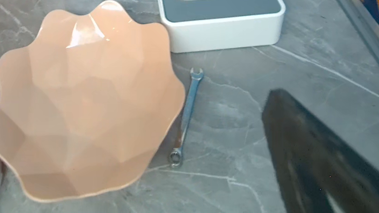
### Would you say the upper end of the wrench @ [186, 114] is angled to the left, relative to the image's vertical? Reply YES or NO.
NO

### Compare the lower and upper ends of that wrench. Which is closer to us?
Lower

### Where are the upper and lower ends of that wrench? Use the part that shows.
[198, 67] and [173, 167]

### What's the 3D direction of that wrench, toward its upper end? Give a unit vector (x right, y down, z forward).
x=0.29, y=-0.82, z=0.49

